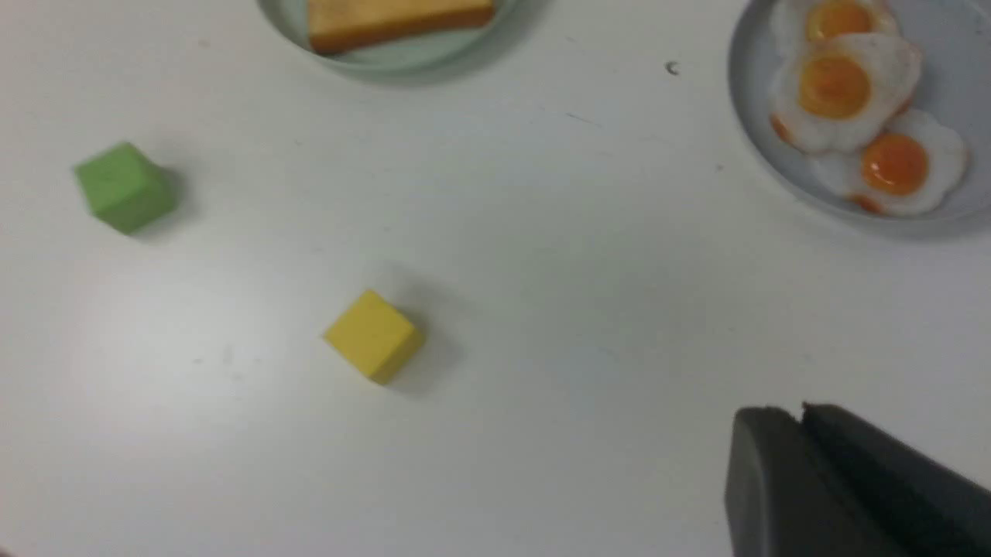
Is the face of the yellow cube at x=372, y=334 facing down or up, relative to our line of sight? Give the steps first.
Normal (right, down, forward): [-0.07, -0.29, -0.95]
Result: Up
